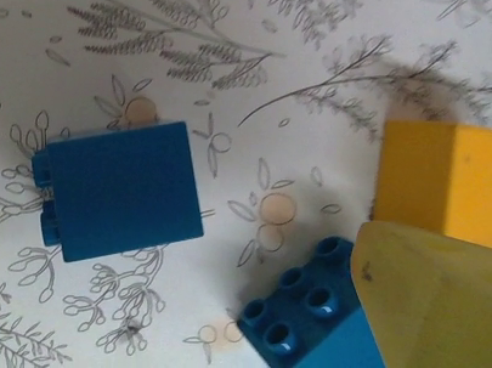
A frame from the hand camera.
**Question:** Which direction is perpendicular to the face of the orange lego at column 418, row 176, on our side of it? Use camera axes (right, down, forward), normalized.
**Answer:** [-0.91, -0.14, -0.39]

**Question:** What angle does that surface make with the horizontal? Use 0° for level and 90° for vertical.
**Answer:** 90 degrees

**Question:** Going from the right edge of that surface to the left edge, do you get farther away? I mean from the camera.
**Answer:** yes

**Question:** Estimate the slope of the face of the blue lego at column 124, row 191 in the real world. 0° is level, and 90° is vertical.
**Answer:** 3 degrees

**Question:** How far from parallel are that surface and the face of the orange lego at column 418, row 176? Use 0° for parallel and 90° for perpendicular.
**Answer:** 87 degrees

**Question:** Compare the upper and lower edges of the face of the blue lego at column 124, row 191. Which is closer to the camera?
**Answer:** the upper edge

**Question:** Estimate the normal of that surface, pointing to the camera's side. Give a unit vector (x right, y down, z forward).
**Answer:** [0.33, 0.12, -0.93]

